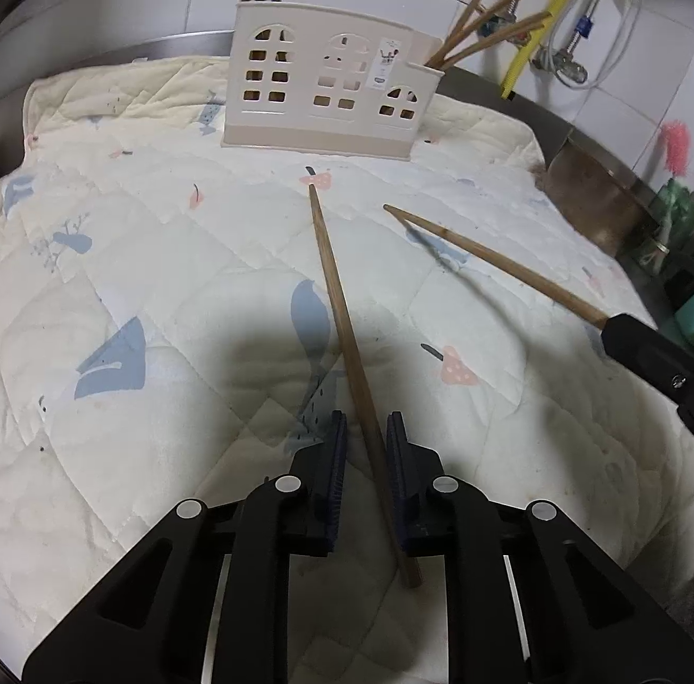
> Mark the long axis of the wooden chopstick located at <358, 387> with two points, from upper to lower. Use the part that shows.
<311, 184> and <411, 588>
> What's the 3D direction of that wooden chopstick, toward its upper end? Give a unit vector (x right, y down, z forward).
x=-0.20, y=-0.84, z=0.51
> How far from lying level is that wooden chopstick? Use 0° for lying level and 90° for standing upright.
1°.
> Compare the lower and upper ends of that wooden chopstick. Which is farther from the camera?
The upper end.
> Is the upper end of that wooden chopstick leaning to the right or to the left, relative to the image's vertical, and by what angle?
To the left by 14°.
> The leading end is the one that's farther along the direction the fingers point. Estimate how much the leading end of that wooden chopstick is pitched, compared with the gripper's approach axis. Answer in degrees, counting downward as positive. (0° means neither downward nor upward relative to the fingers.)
-44
